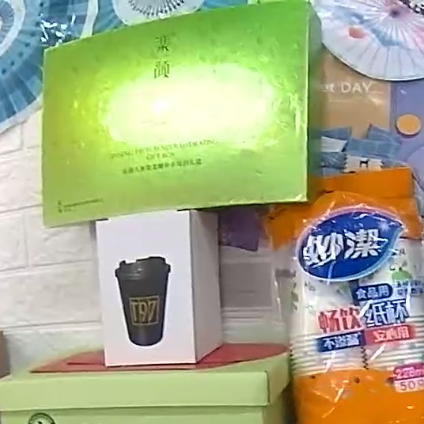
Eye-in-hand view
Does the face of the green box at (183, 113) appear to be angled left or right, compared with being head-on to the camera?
Left

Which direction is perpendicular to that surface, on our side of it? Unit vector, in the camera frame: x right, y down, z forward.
x=-0.32, y=-0.04, z=-0.95

